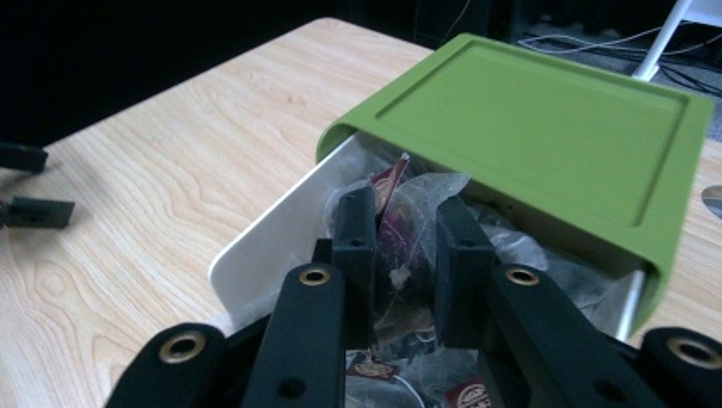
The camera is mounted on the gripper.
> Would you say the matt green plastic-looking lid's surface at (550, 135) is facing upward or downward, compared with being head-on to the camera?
Up
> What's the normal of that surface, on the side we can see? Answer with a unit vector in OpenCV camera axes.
x=-0.02, y=-0.69, z=-0.72
